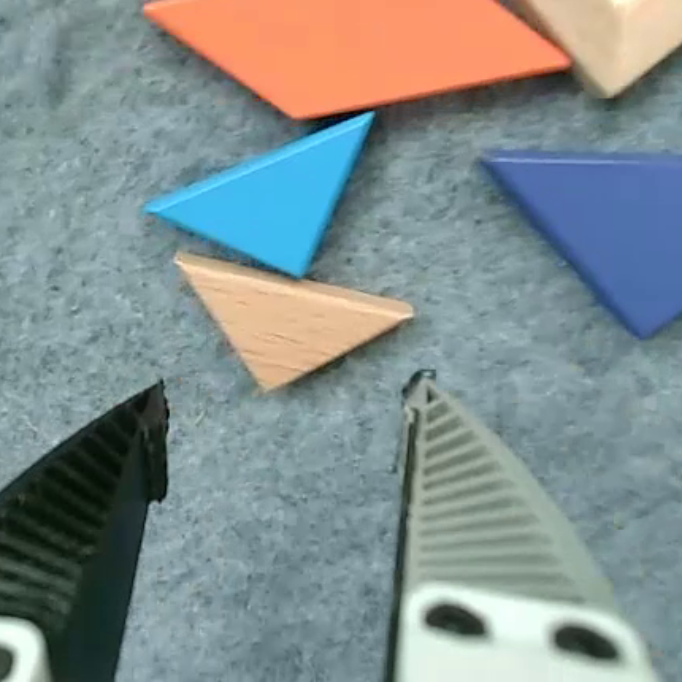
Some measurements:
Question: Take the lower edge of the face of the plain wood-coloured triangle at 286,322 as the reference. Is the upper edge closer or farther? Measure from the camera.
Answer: closer

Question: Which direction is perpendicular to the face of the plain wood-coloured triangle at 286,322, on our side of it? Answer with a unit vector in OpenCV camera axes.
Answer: (0.06, 0.36, -0.93)

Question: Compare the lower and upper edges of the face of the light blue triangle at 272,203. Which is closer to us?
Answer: upper

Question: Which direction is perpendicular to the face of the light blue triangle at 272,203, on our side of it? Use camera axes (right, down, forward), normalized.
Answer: (0.03, 0.36, -0.93)

